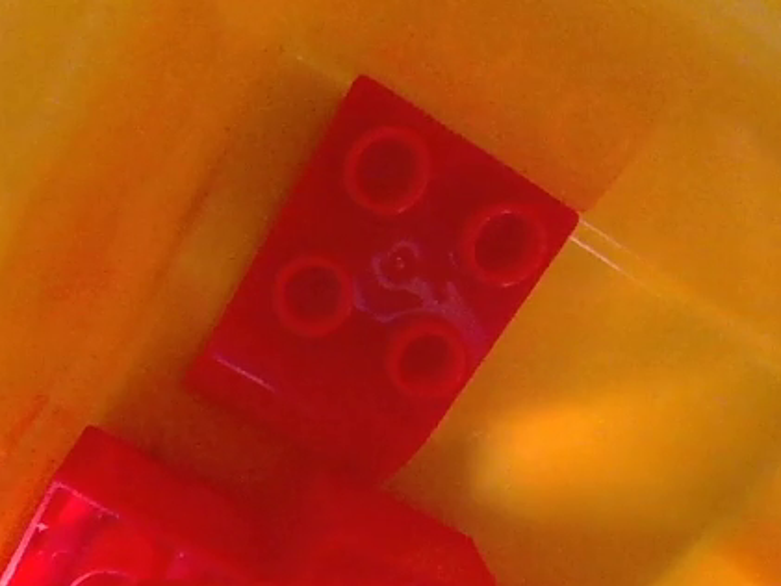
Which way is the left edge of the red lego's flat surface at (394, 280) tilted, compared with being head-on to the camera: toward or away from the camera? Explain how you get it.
Normal (right, down, forward): (0.14, 0.12, -0.98)
Result: toward
